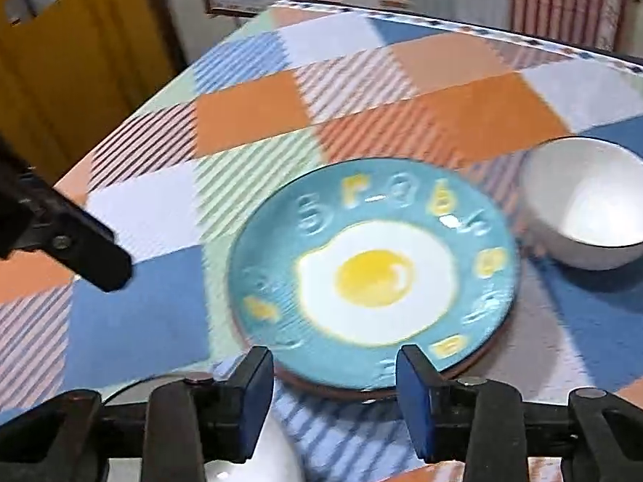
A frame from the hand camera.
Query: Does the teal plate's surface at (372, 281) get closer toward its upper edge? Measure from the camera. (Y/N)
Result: N
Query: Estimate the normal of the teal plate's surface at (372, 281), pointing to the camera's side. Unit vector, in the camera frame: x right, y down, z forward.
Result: x=-0.15, y=-0.65, z=-0.75
